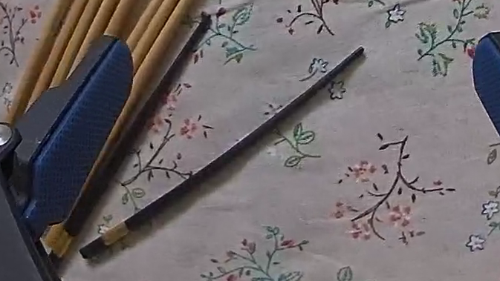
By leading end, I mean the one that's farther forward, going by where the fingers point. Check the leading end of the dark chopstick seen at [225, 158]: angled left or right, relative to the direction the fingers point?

right

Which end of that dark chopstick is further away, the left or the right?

left

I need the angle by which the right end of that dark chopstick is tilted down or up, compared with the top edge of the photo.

up by 37°

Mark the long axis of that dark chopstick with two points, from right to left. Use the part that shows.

[362, 47] and [81, 255]

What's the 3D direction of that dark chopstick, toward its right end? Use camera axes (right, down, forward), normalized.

[0.75, -0.61, -0.23]

